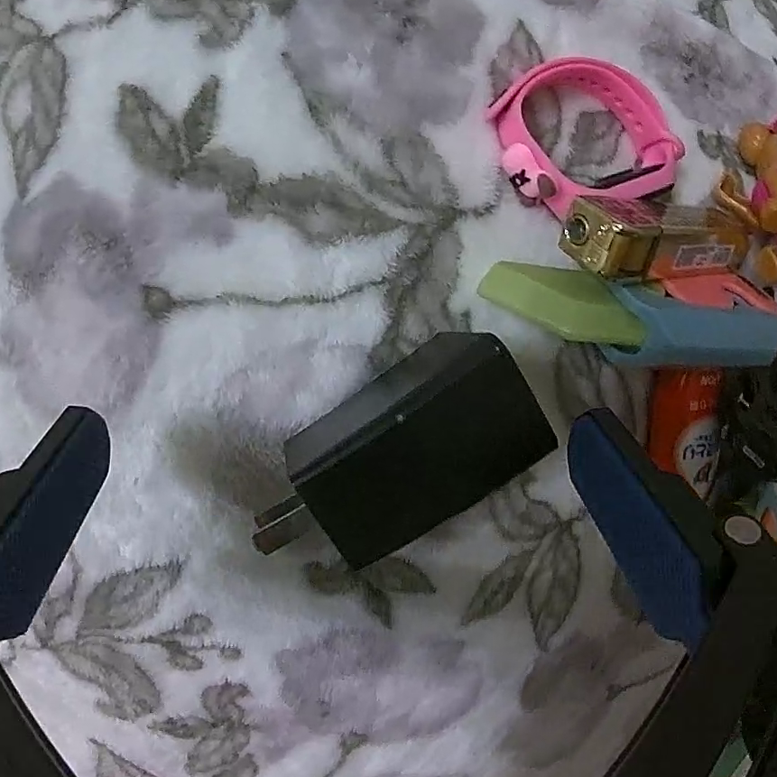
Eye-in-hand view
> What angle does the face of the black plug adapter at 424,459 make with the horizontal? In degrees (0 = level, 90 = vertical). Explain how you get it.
Normal (right, down, forward): (0.18, 0.14, -0.97)
Up: (0.26, 0.10, -0.96)
Result: 5°
